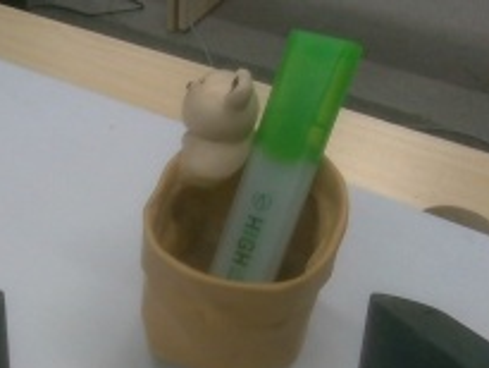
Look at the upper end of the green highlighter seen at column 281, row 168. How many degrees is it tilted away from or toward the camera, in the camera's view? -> Toward the camera by 5 deg
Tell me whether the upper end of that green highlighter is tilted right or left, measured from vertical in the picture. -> Right
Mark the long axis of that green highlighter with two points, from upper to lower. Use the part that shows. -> column 331, row 37 and column 238, row 282
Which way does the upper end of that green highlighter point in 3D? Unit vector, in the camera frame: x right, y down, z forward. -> x=0.32, y=-0.94, z=-0.13
